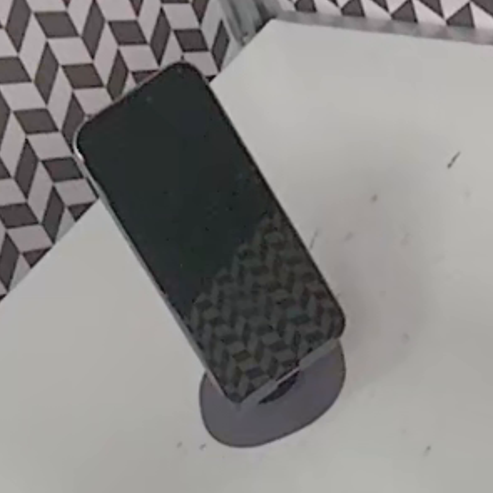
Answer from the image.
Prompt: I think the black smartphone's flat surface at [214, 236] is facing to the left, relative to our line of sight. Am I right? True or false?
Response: false

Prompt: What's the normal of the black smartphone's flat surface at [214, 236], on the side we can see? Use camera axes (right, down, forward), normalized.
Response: (0.28, -0.07, -0.96)

